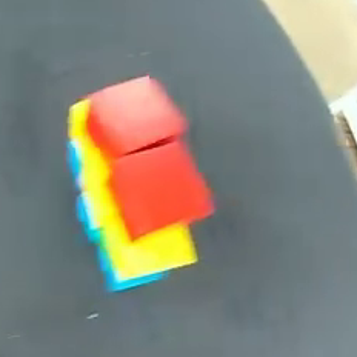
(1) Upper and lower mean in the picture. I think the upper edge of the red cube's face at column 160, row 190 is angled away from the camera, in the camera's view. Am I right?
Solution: yes
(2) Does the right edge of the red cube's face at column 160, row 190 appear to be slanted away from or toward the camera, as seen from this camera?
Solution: away
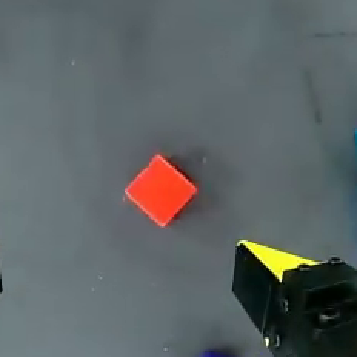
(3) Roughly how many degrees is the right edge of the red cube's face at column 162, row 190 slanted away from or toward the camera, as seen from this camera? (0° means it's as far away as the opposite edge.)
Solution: toward by 4 degrees
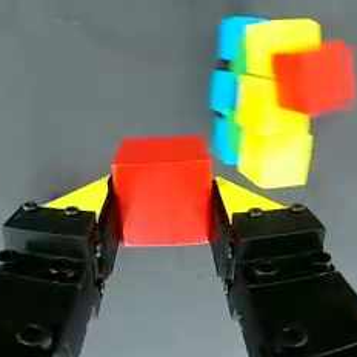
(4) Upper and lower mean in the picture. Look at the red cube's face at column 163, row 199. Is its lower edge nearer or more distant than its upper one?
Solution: more distant
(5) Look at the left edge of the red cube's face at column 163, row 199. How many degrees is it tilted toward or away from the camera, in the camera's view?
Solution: toward by 1 degree
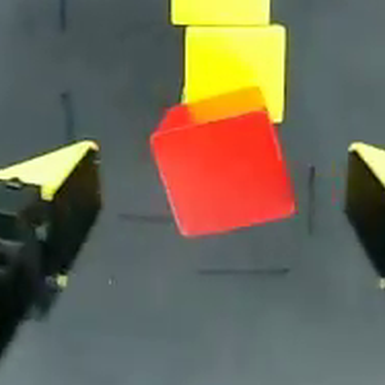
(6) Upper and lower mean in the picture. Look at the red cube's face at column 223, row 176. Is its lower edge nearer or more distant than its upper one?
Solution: more distant
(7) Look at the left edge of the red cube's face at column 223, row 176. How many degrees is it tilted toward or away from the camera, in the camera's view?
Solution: away by 4 degrees
